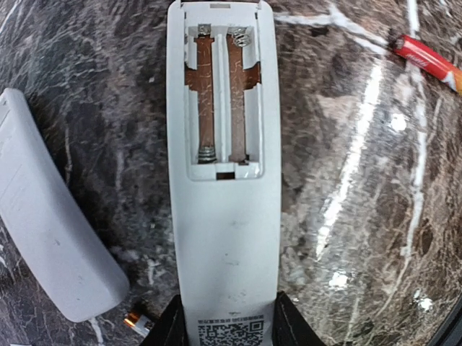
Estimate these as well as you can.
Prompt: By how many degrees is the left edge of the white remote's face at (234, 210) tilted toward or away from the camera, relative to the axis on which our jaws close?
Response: toward the camera by 6 degrees

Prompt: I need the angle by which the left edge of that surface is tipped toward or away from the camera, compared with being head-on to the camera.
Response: toward the camera by 8 degrees

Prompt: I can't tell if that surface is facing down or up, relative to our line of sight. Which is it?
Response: down

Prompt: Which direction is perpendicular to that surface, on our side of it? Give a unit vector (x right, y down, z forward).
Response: (0.11, 0.09, -0.99)

